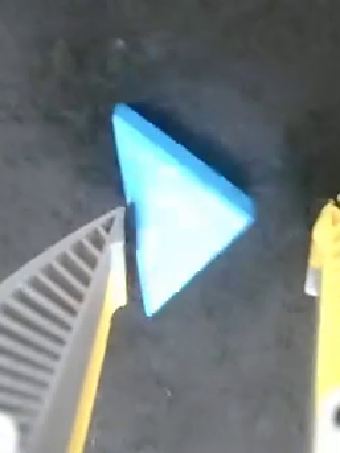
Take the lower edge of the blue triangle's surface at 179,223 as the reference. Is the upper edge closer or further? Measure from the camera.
Closer
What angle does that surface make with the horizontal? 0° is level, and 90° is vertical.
10 deg
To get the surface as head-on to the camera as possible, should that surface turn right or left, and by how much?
Turn it right by 1 deg
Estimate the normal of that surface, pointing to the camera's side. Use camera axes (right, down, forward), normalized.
[-0.04, 0.38, -0.92]
